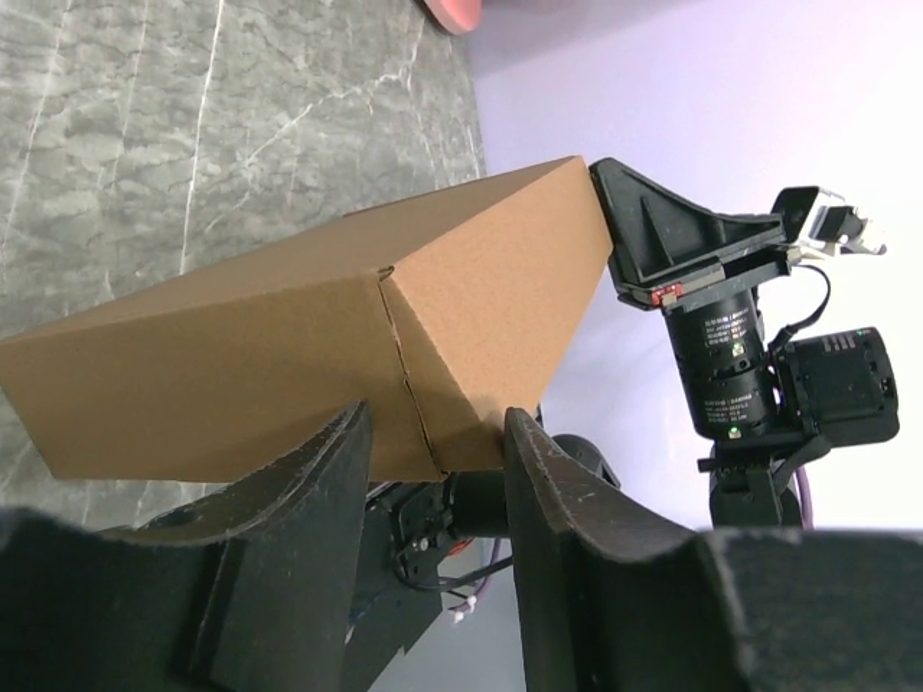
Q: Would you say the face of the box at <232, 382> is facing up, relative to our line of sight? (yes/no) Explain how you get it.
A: Normal (right, down, forward): (-0.34, 0.42, -0.84)
Result: no
